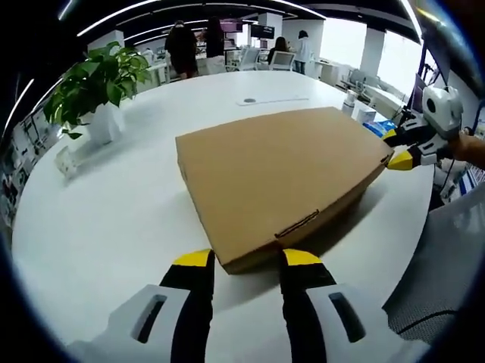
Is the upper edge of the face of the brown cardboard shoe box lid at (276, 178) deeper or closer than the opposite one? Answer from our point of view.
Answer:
Deeper.
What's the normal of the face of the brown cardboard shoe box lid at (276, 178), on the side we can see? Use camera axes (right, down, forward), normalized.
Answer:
(-0.02, -0.64, -0.76)
